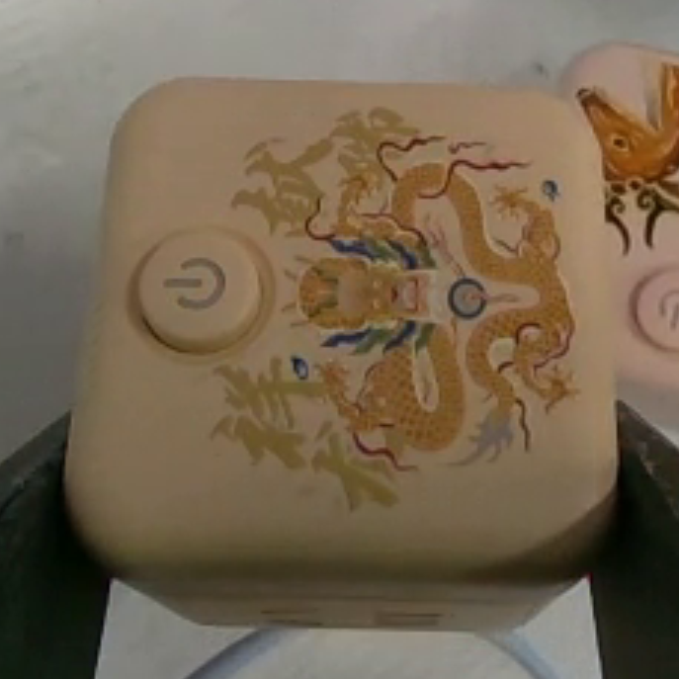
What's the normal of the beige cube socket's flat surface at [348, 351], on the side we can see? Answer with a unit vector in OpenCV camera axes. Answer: x=-0.02, y=-0.20, z=-0.98
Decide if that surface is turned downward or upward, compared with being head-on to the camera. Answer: up
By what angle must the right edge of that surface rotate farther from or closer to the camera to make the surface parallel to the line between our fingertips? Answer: turn it 2° closer to the camera
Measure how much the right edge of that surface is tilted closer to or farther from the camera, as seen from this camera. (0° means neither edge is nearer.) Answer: 1° closer
